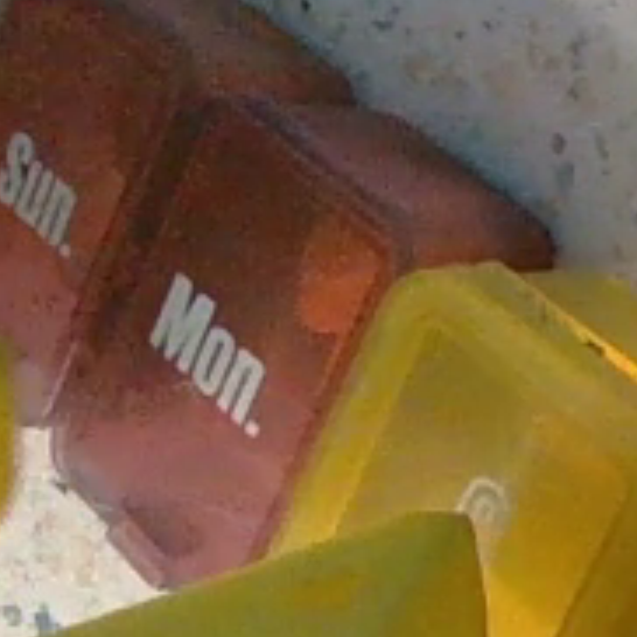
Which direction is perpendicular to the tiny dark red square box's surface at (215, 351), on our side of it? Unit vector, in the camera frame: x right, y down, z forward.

(-0.72, 0.04, -0.69)

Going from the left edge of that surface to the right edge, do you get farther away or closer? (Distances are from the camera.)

Closer.

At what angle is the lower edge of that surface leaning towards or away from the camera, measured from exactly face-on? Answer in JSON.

{"direction": "away", "degrees": 5}

